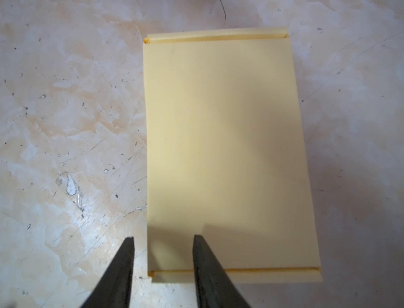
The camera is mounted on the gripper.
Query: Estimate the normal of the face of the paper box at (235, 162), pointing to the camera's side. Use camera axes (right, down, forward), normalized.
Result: (0.21, -0.12, -0.97)
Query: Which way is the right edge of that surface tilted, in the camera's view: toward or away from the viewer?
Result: Away
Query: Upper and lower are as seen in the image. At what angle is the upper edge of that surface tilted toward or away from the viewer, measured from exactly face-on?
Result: 5 degrees away
